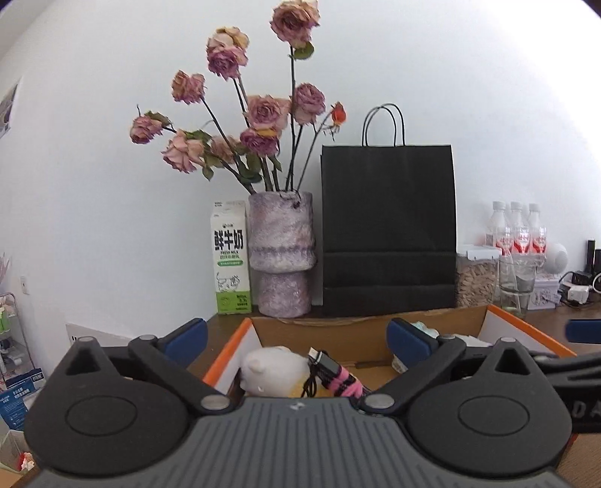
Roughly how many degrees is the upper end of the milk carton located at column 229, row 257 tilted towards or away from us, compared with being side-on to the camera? Towards by 6 degrees.
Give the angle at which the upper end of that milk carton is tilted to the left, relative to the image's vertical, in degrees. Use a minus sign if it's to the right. 3
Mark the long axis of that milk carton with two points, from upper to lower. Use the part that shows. column 227, row 201 and column 233, row 314
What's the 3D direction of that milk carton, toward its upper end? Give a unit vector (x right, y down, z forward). [-0.03, -1.00, -0.07]
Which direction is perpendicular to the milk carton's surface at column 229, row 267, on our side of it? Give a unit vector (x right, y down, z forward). [0.10, 0.07, -0.99]
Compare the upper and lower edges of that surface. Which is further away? Lower.
